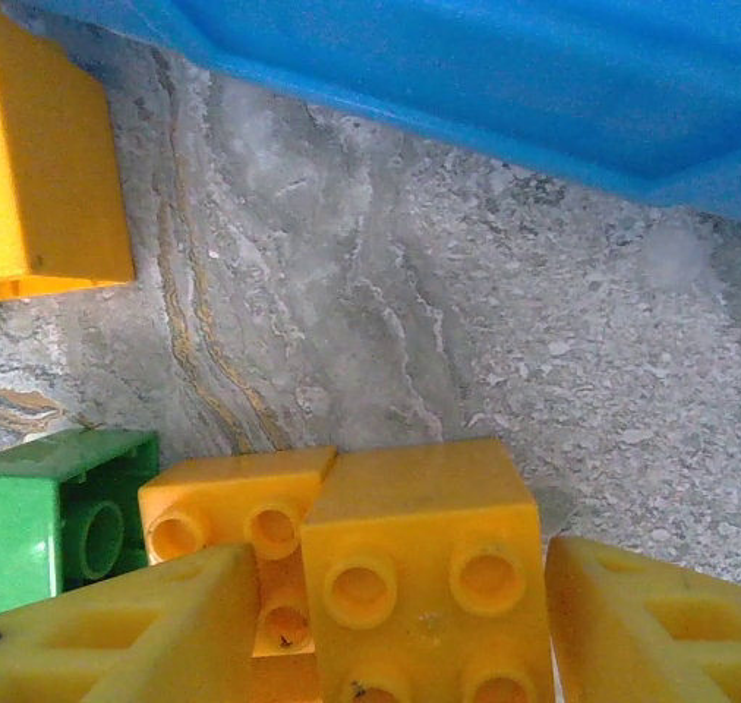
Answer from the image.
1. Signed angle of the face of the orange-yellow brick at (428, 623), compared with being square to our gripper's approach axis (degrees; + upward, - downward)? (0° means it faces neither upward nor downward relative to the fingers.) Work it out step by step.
Normal (right, down, forward): [-0.07, 0.01, -1.00]
Fingers: [0.04, -0.43, 0.90]
Result: 24
